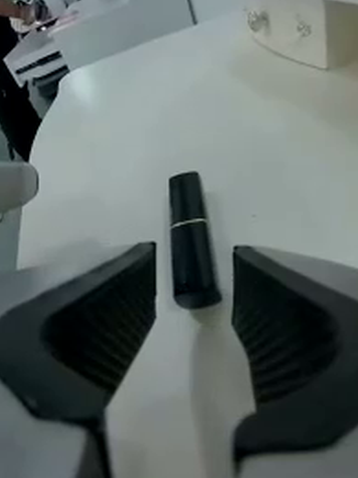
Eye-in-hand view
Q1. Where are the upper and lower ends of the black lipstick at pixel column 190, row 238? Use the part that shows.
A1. column 184, row 173 and column 198, row 308

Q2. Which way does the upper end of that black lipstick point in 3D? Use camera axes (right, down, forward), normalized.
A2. [-0.07, -0.86, 0.51]

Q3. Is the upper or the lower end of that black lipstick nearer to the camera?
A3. the lower end

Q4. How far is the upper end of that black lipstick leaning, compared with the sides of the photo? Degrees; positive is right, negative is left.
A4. -6

